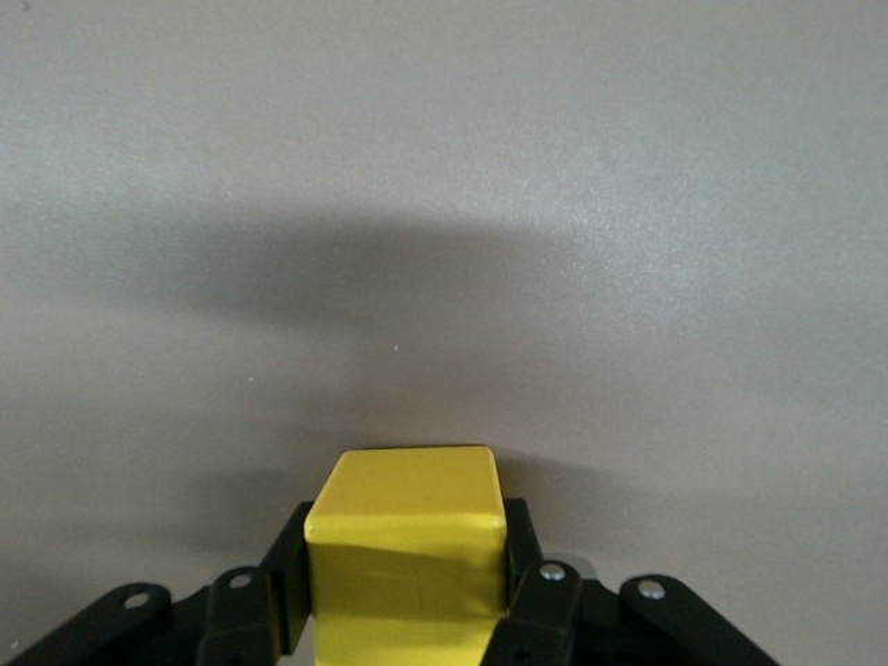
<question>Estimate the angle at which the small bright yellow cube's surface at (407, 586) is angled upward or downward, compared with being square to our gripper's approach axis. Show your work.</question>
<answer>Normal (right, down, forward): [-0.01, 0.11, -0.99]
Fingers: [0.00, -0.11, 0.99]
Result: 0 deg.</answer>
